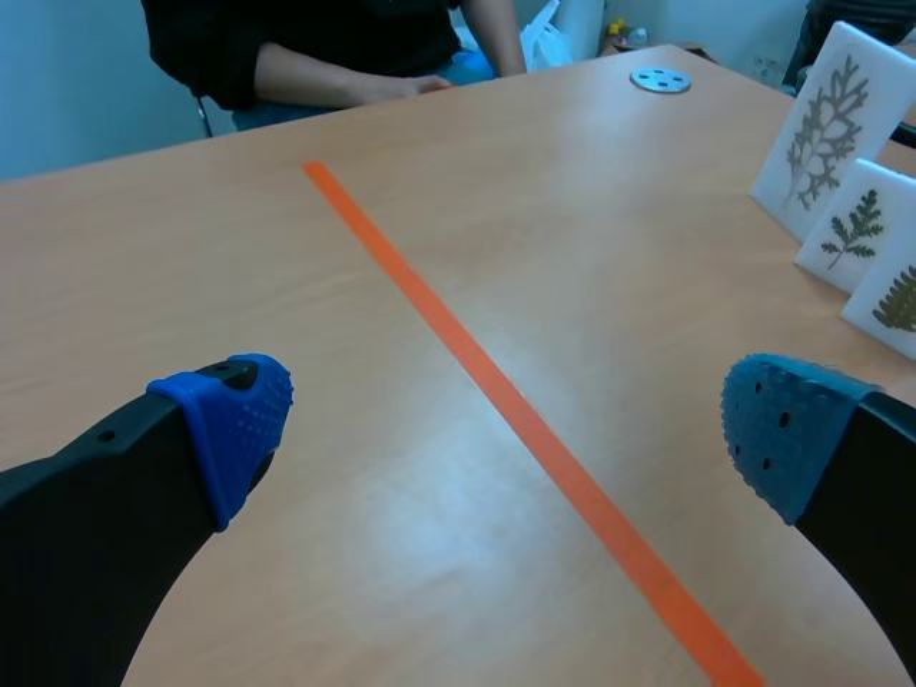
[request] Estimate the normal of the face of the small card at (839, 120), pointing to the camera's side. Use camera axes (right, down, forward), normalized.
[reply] (-0.95, 0.09, -0.30)
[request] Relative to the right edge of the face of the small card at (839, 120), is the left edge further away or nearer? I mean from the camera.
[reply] Further away
